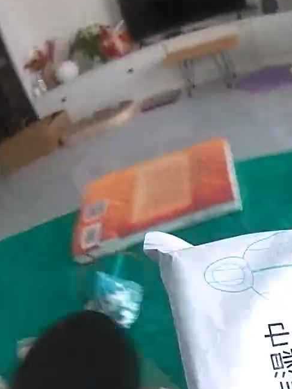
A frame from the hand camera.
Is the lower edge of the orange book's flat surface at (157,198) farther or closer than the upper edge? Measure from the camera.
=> Closer.
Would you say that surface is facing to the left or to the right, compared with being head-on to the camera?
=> Left.
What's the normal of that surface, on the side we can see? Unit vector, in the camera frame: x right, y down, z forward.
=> (-0.41, -0.74, -0.54)
